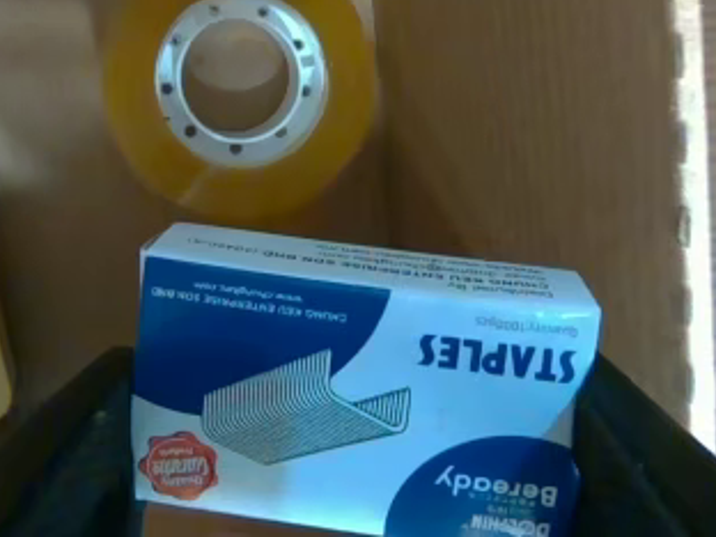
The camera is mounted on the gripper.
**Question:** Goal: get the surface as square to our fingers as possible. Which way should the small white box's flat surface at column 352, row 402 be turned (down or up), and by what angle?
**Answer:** turn it down by 20°

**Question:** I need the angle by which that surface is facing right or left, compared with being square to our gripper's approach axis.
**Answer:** left by 3°

